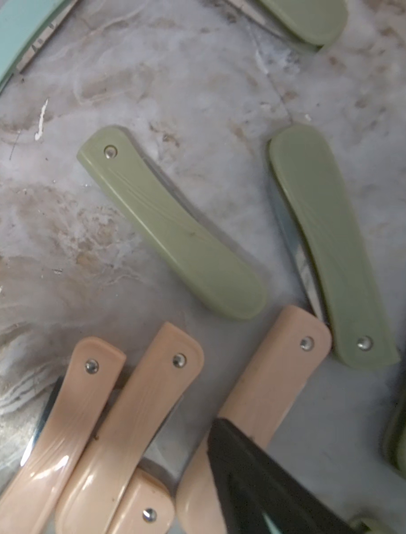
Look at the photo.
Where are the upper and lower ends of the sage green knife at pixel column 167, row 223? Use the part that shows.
column 89, row 137 and column 251, row 318
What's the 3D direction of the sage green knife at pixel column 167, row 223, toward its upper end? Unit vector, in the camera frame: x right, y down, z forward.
[-0.65, -0.74, -0.20]
